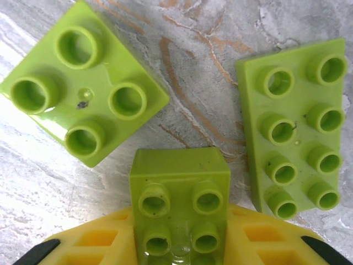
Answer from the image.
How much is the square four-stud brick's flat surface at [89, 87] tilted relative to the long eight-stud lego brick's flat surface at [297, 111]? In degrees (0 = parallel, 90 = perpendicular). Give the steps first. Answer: Normal (right, down, forward): [0.07, 0.31, -0.95]
Other normal: [0.03, 0.34, -0.94]
Result: 3 deg.
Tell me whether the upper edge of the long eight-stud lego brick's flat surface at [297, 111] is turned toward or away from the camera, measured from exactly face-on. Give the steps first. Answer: Normal (right, down, forward): [0.03, 0.34, -0.94]
Result: Toward the camera.
